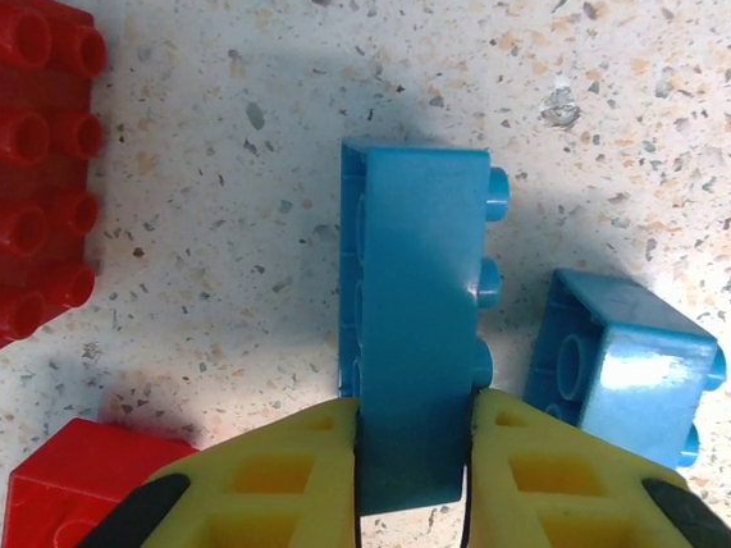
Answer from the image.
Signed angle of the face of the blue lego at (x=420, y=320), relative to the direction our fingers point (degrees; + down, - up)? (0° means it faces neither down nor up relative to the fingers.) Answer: -12
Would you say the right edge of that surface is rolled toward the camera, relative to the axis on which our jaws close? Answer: no
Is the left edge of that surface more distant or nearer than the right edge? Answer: nearer
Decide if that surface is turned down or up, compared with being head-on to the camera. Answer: down
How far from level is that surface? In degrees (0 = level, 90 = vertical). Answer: 10 degrees
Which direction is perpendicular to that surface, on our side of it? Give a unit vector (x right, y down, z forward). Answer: (0.09, 0.31, -0.95)
